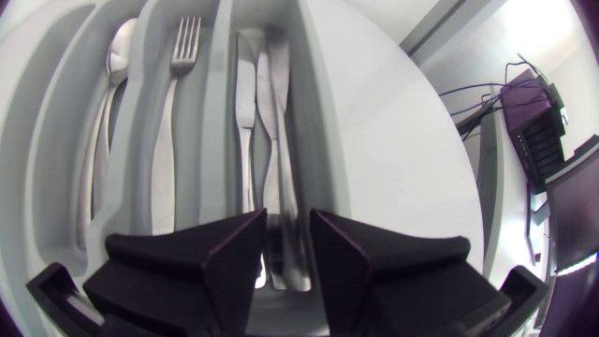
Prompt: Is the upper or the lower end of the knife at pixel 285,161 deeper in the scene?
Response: The upper end

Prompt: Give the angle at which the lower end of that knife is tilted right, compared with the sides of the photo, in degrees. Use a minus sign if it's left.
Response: 5

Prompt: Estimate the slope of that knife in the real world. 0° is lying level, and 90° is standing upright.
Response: 2 deg

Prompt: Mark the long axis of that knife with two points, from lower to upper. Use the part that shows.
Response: 296,291 and 275,32

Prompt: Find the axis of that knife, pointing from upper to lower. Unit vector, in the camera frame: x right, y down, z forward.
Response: (0.10, 0.95, -0.30)

